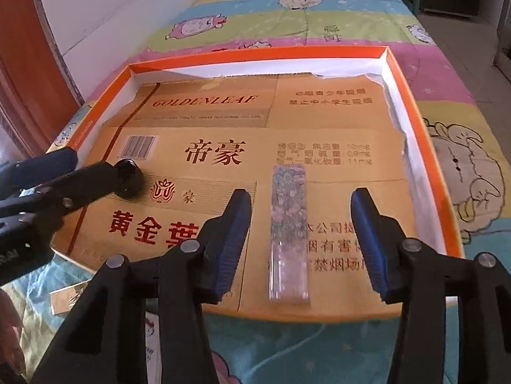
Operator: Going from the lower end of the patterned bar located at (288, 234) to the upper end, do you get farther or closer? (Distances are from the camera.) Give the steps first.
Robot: Ends: upper (289, 164); lower (288, 302)
Axis, lower to upper (right, down, forward): [0.08, -0.89, 0.45]
Result: Farther.
